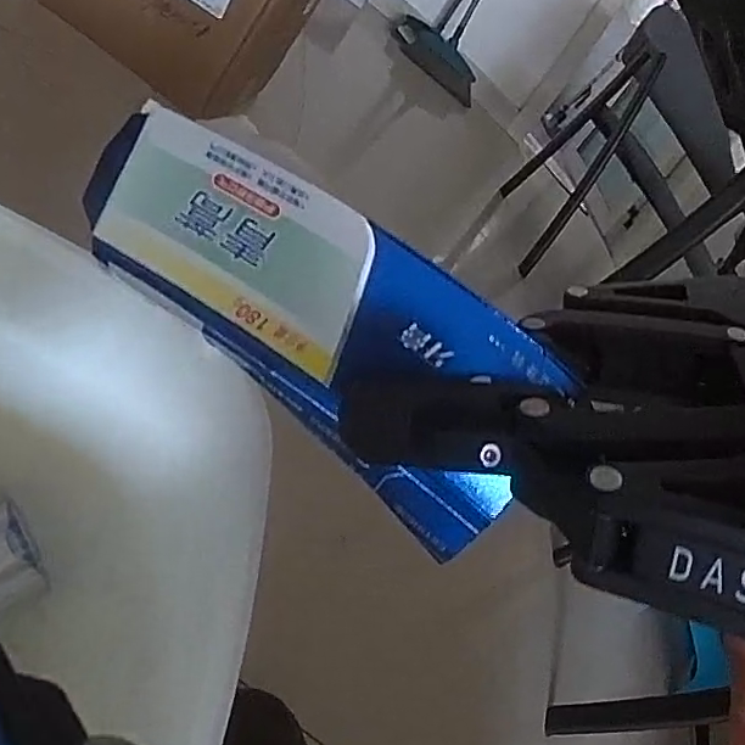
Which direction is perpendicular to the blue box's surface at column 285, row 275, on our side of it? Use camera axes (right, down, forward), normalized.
(0.07, 0.00, -1.00)

